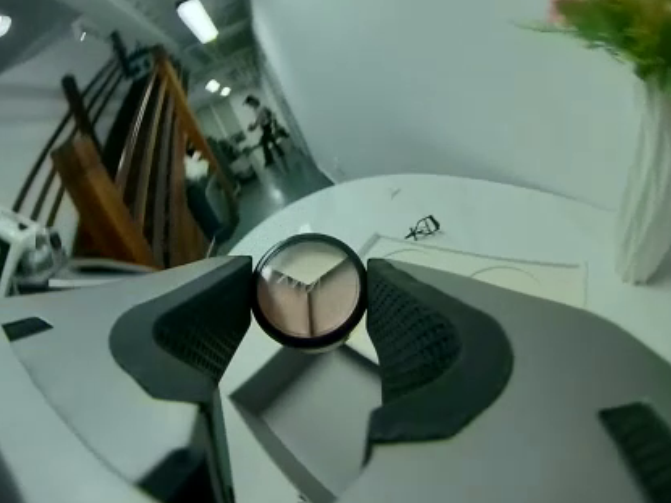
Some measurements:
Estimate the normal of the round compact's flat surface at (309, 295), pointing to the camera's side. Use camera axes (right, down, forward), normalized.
[0.09, -0.23, -0.97]
